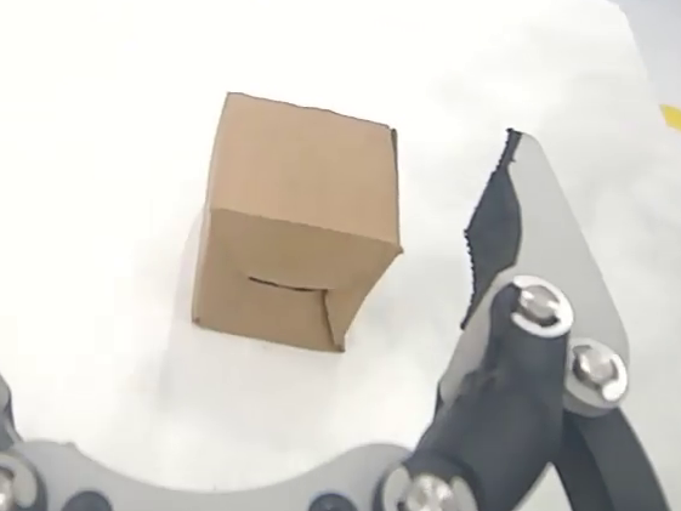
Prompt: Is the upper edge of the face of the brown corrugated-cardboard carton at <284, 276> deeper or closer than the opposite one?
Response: Closer.

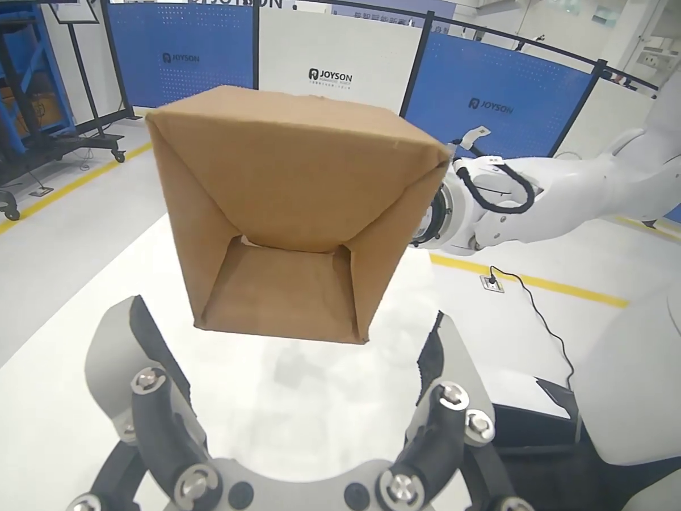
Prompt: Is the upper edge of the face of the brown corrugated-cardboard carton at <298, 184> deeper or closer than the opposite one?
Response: Closer.

